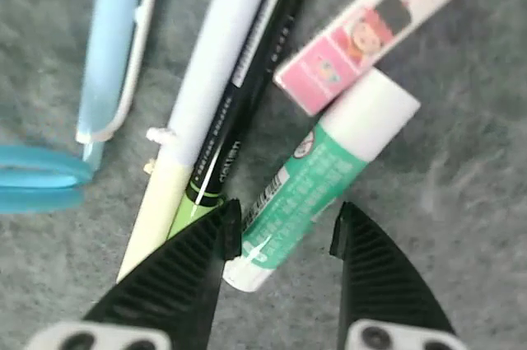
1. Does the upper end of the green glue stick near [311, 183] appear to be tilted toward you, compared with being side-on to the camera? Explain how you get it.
Ends: upper [394, 83]; lower [229, 284]
Axis, lower to upper (right, down, forward): [0.57, -0.74, -0.36]
Result: yes
